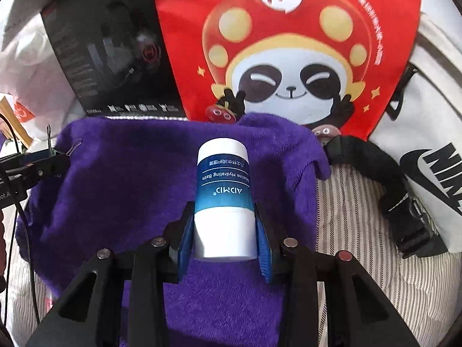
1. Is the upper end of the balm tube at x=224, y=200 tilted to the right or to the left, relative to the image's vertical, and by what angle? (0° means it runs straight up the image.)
0°
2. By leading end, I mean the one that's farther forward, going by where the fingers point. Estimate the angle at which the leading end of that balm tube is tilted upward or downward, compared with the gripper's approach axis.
42° up
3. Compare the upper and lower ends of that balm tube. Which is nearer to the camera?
lower
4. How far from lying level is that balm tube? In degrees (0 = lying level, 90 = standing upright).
3°
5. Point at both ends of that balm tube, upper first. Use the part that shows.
x=223, y=138 and x=224, y=262
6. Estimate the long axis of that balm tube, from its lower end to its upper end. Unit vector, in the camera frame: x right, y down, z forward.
[-0.02, -0.87, 0.49]
